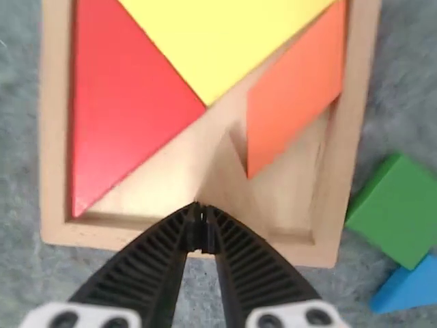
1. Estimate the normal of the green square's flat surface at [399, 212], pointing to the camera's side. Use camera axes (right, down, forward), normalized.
[-0.03, 0.13, -0.99]
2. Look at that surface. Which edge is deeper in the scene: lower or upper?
Lower.
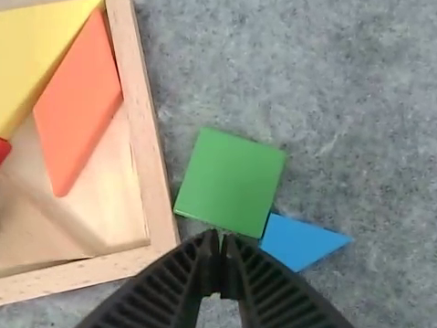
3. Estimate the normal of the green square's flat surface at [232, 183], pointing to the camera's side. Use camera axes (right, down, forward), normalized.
[-0.03, -0.17, -0.98]
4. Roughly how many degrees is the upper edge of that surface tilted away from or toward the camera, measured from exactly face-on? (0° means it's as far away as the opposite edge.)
7 deg away.
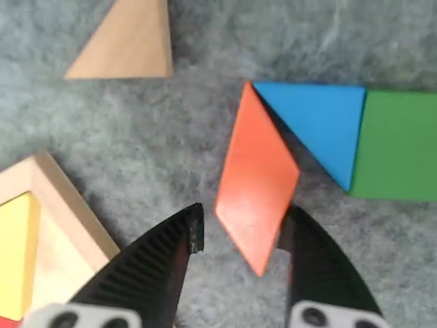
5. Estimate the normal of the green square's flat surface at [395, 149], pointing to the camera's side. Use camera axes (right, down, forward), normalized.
[-0.08, 0.34, -0.94]
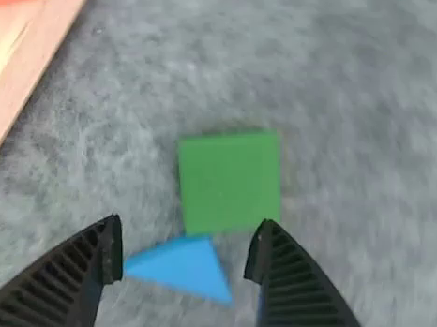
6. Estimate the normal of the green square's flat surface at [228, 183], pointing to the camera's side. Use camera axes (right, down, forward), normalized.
[0.26, 0.27, -0.93]
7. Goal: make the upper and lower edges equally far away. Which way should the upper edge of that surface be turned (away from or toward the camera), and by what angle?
Turn it 19 deg away from the camera.
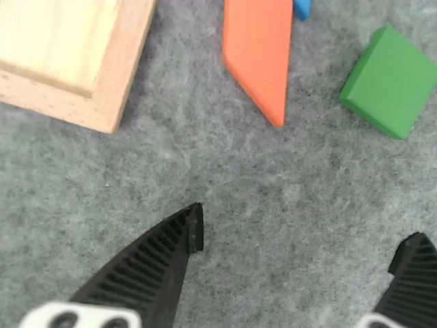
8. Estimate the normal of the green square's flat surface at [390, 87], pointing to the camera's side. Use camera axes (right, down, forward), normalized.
[0.18, 0.14, -0.97]
